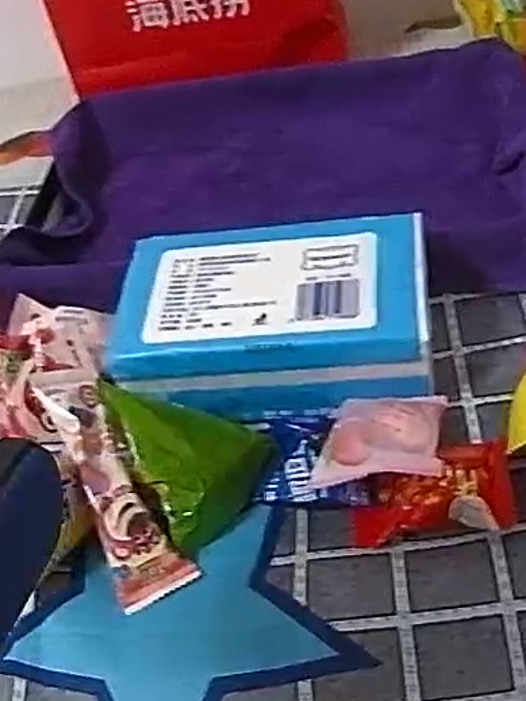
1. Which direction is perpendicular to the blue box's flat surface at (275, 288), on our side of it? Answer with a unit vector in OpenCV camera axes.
x=-0.23, y=-0.61, z=-0.76
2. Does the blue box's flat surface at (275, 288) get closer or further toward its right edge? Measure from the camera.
closer
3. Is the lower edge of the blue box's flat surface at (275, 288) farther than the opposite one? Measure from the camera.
nope
